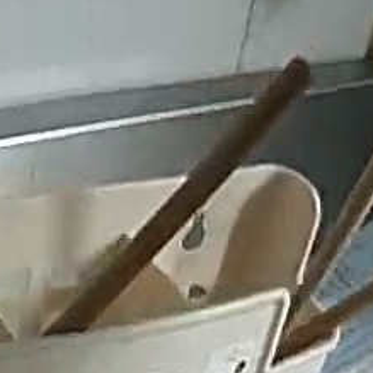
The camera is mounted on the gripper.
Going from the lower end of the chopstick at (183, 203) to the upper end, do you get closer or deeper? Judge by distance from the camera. closer
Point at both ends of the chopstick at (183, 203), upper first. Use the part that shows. (308, 62) and (54, 342)
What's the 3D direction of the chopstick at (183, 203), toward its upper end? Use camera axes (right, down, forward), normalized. x=0.65, y=-0.71, z=-0.28
